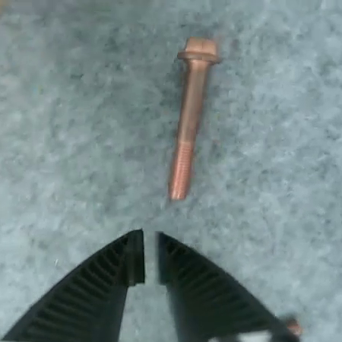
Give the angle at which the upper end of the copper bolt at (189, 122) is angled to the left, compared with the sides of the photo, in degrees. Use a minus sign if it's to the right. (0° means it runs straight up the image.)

-9

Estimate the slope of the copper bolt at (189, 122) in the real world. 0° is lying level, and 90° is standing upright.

5°

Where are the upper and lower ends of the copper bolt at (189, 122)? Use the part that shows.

(202, 37) and (177, 200)

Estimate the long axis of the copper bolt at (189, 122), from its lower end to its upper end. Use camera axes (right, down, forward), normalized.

x=0.14, y=-0.97, z=-0.22

